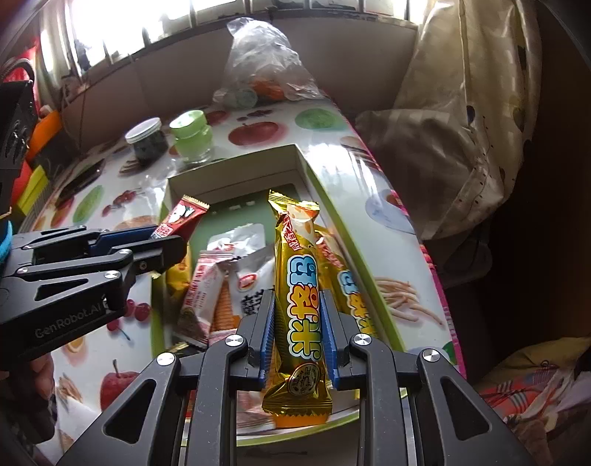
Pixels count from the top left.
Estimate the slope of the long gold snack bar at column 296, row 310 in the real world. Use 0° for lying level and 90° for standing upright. 6 deg
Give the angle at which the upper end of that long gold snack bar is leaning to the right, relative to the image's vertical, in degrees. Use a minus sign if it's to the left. -2
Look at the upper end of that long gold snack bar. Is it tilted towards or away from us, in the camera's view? away
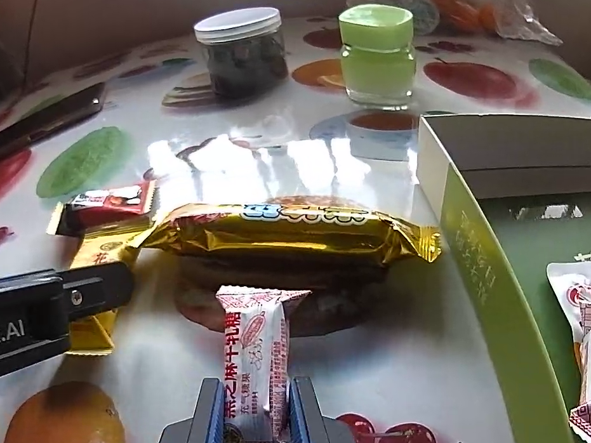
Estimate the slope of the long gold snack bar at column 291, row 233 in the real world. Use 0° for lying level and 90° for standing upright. 0 deg
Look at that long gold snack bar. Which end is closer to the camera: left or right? right
